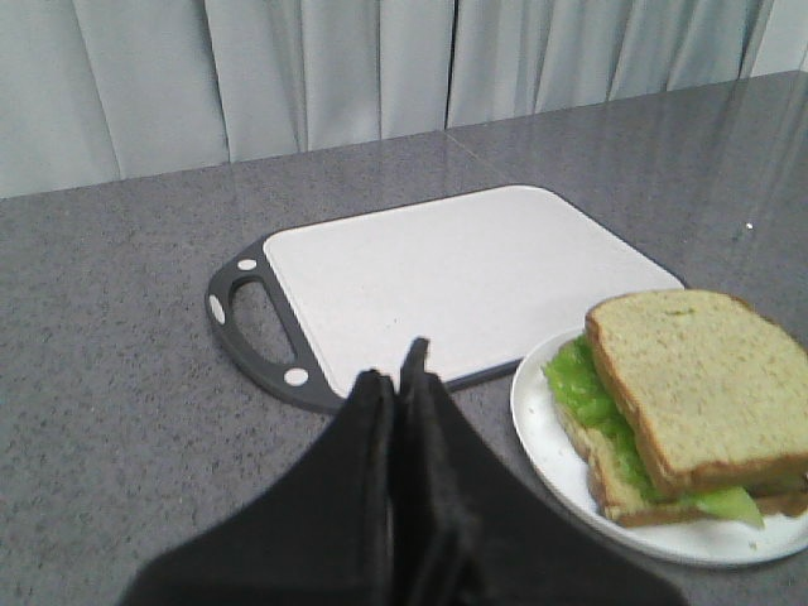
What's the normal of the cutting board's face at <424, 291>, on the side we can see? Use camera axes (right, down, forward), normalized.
[0.01, -0.80, -0.60]
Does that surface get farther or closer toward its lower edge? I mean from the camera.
Closer.
